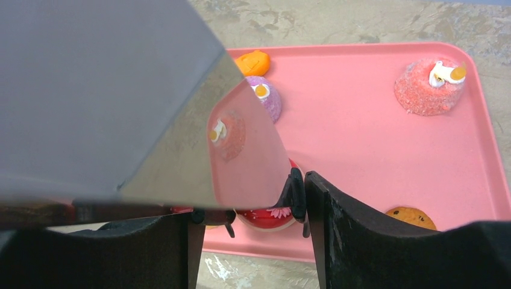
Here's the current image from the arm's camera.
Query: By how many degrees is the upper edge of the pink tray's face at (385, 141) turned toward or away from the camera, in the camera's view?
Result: 24 degrees away
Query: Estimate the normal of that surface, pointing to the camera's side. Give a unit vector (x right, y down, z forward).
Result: [-0.18, -0.39, -0.90]
